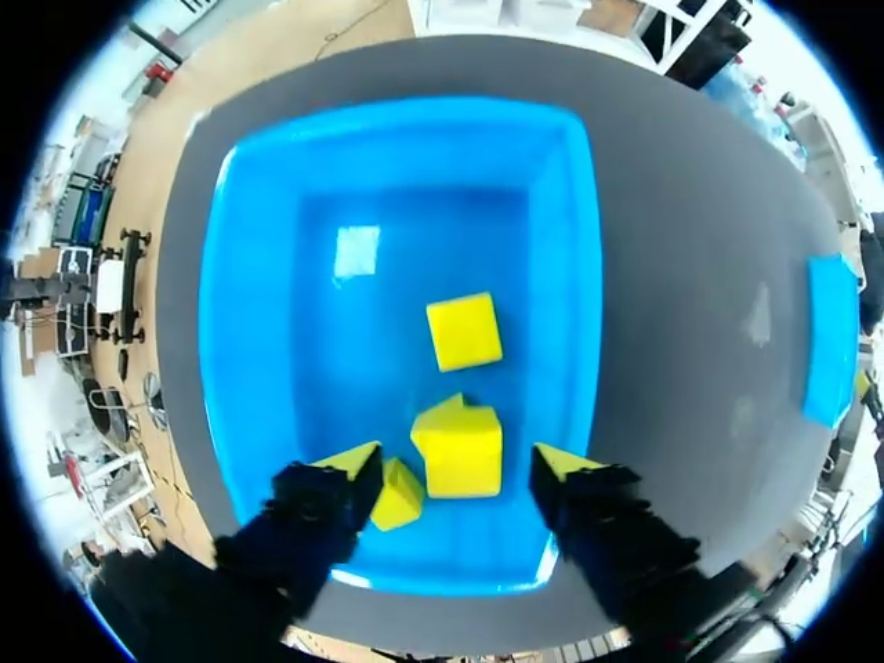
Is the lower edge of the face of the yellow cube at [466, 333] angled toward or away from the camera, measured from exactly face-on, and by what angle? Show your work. Normal (right, down, forward): [-0.05, 0.10, -0.99]
Result: Away by 6 deg
